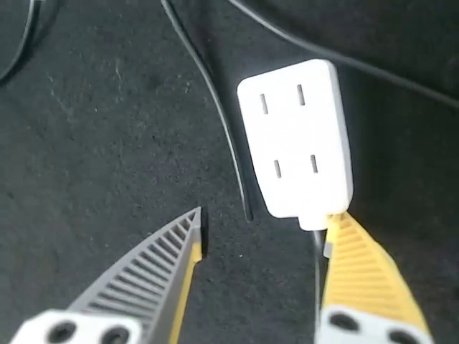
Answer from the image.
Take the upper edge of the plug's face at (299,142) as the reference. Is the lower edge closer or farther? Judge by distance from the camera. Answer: farther
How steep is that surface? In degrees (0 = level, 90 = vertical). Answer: 4 deg
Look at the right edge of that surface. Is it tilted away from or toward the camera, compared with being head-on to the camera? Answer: toward
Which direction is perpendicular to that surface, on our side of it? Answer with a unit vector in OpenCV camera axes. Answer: (-0.40, 0.23, -0.89)
